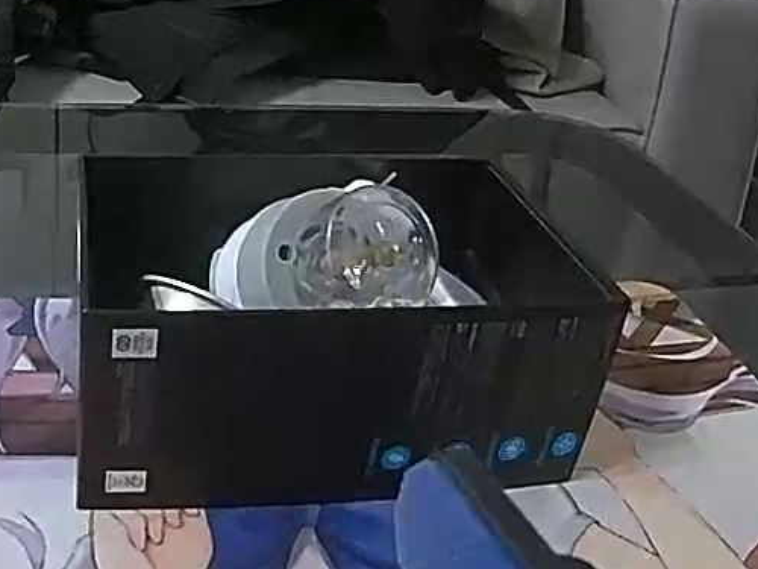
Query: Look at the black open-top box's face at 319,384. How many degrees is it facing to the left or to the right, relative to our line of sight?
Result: Right by 18 degrees
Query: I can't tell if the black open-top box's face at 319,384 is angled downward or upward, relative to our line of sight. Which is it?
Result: Down
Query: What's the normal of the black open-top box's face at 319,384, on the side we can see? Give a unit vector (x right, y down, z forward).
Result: [0.31, 0.48, -0.82]
